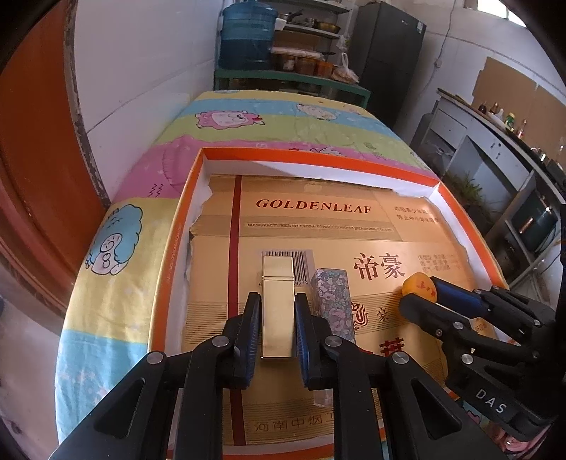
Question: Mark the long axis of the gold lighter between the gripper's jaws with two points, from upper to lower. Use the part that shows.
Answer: column 278, row 256 and column 278, row 358

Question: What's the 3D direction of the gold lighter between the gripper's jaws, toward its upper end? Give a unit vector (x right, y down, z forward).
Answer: x=-0.01, y=-0.80, z=0.60

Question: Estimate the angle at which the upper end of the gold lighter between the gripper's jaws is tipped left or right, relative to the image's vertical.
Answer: 0°.

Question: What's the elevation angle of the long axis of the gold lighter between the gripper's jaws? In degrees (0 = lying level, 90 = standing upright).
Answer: 6°.

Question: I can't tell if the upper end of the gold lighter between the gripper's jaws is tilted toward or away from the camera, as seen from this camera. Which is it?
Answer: Away.

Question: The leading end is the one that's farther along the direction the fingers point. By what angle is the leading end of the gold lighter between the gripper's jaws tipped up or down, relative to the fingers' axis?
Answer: Up by 41°.

